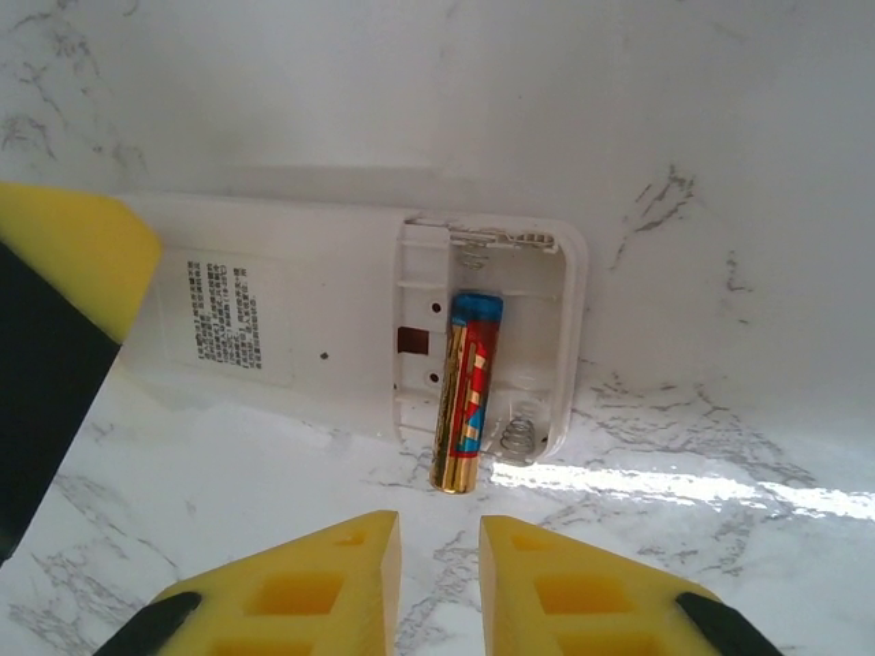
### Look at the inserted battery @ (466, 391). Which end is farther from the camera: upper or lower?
lower

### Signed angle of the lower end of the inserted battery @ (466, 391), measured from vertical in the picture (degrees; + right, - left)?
-9

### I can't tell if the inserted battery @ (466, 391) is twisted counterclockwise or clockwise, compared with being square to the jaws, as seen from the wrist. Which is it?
clockwise

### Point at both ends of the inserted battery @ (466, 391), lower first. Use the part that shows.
(450, 492) and (482, 293)

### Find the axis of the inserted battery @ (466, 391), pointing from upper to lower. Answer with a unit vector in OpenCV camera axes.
x=-0.14, y=0.97, z=0.19

